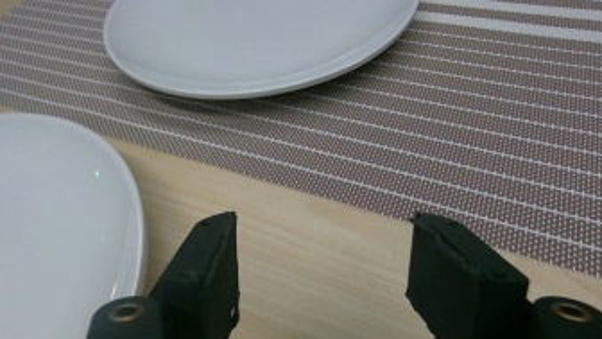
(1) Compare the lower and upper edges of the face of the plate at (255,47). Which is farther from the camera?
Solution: Upper.
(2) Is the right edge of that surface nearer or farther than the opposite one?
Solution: Nearer.
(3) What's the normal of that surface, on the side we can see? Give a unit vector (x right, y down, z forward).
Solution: [-0.10, -0.67, -0.74]
